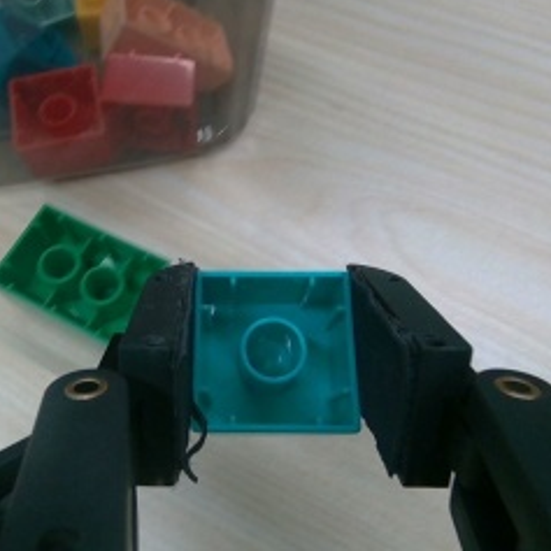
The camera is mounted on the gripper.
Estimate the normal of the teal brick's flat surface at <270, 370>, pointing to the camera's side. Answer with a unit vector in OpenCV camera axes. [0.09, -0.35, -0.93]
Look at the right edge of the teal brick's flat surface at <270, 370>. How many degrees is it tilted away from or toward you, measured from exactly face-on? away from me by 5°
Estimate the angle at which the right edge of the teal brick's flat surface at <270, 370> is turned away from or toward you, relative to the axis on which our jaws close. 0°
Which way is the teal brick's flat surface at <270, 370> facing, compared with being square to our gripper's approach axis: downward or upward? upward
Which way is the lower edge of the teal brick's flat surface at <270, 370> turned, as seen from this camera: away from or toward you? toward me
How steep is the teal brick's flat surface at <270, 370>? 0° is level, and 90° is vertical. 4°
